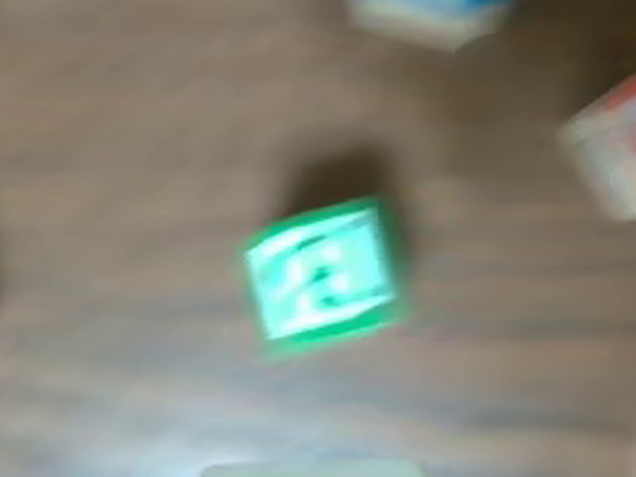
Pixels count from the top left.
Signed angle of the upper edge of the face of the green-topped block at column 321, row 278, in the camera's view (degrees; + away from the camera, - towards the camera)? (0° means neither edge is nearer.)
-4
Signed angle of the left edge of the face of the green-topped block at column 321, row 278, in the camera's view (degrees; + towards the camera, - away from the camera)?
-5
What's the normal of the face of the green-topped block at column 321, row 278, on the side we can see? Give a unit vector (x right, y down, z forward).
(-0.10, 0.02, -1.00)
